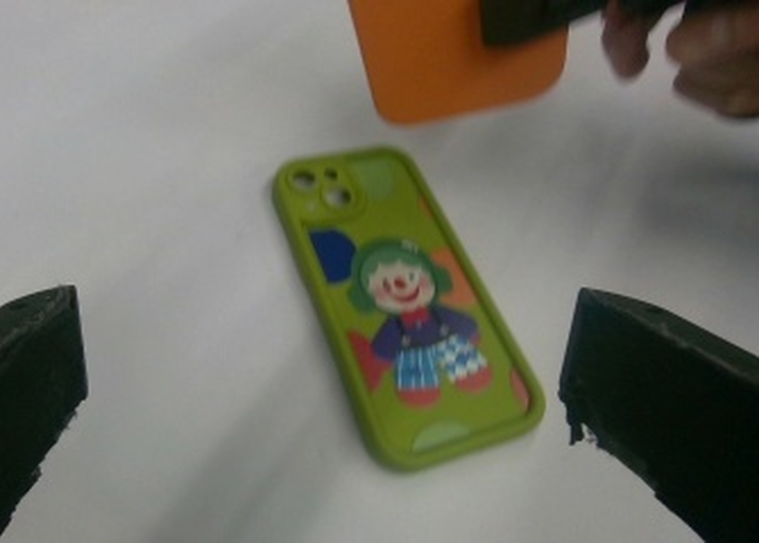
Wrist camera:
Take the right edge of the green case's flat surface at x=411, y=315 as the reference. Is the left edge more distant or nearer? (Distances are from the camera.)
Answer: Nearer.
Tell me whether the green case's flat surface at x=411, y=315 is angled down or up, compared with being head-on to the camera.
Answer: Up.
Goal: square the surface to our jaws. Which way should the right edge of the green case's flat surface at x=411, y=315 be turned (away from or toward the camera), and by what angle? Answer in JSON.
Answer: {"turn": "toward", "degrees": 6}
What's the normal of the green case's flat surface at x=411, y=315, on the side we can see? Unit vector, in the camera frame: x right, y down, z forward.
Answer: x=0.28, y=-0.49, z=-0.82
